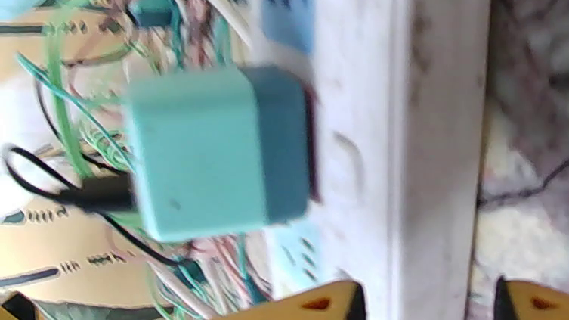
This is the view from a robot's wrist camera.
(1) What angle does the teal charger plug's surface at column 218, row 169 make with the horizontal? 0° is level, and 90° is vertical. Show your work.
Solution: Normal (right, down, forward): x=0.28, y=0.39, z=-0.88
Up: x=-0.90, y=0.22, z=-0.38
Result: 80 deg
